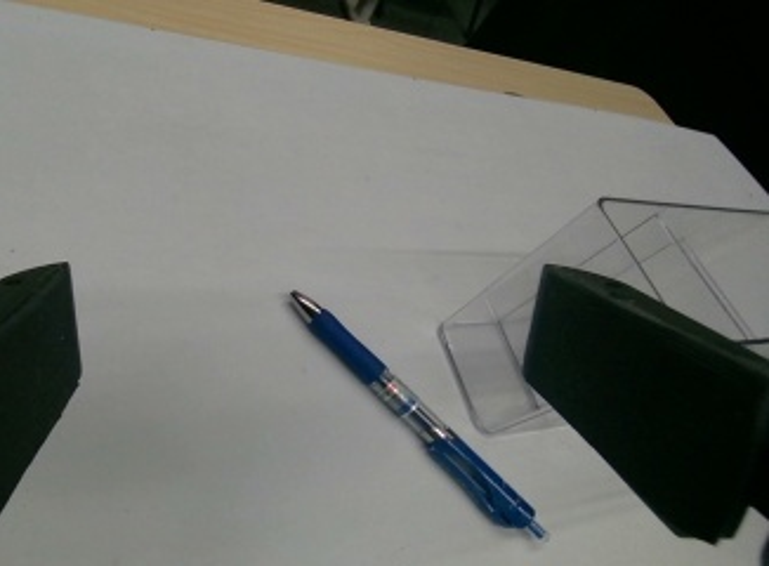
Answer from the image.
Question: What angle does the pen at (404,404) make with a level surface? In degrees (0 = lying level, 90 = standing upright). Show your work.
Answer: Ends: upper (292,292); lower (542,542)
Axis, lower to upper (right, down, forward): x=-0.71, y=-0.70, z=0.02
Up: x=0.49, y=-0.51, z=-0.71
Result: 0 degrees

